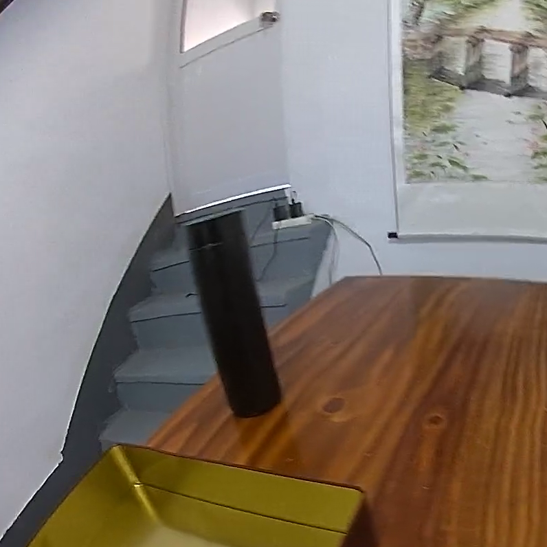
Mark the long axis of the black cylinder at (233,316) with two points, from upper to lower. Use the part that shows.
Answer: (213,217) and (261,414)
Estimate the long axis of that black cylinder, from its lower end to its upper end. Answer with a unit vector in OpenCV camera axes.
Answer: (-0.20, -0.96, -0.20)
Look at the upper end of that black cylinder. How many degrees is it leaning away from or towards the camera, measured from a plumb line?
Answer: 1° away from the camera
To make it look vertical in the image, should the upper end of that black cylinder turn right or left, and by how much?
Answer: Turn it 14° right
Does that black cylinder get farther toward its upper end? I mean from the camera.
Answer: No
